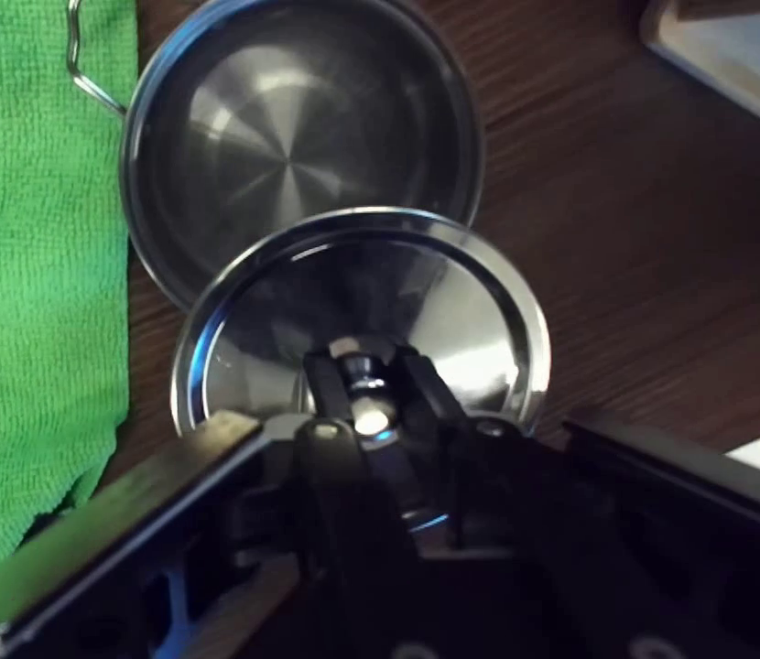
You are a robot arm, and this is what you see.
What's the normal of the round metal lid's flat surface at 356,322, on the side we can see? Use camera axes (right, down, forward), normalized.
x=0.19, y=0.23, z=-0.96
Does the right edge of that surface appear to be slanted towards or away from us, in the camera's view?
Away
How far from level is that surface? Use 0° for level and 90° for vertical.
9°
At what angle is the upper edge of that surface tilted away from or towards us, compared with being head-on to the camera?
13° towards
